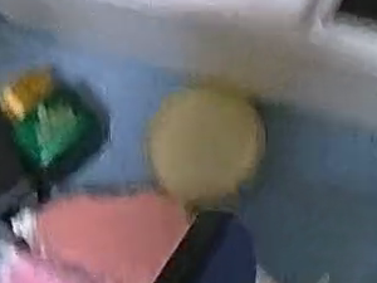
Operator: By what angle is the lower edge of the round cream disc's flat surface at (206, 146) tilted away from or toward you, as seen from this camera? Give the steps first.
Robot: Normal (right, down, forward): x=-0.40, y=-0.32, z=-0.86
Result: Toward by 20 deg
